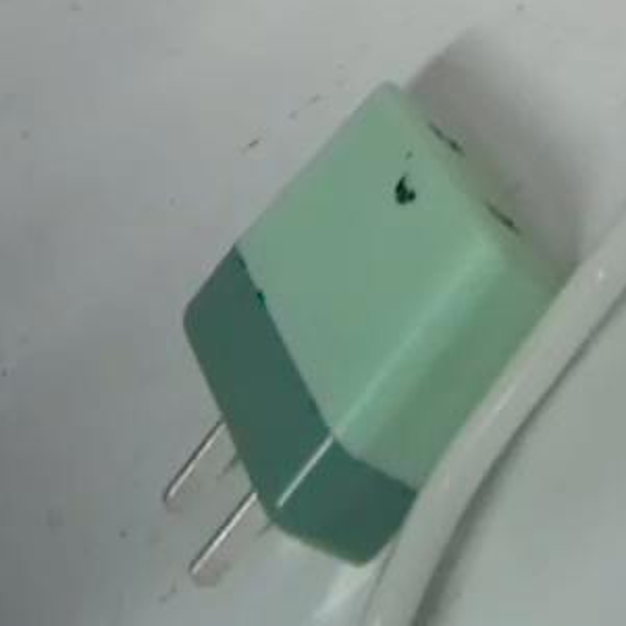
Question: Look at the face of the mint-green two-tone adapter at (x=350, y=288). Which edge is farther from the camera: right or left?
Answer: Left.

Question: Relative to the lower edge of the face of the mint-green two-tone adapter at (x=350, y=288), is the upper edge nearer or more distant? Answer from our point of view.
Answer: More distant.

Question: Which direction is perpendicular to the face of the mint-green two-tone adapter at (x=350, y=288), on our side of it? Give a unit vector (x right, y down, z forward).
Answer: (-0.57, -0.31, -0.76)

